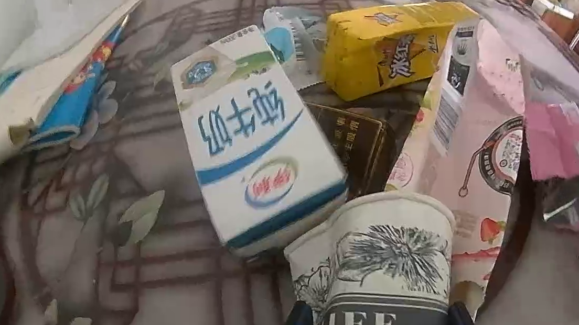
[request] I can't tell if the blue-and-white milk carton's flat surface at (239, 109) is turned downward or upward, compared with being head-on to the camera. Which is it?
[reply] Up
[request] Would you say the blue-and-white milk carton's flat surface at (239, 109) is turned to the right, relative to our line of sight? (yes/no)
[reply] No
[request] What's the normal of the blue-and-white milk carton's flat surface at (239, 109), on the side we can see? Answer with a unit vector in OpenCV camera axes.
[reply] (-0.25, -0.49, -0.83)
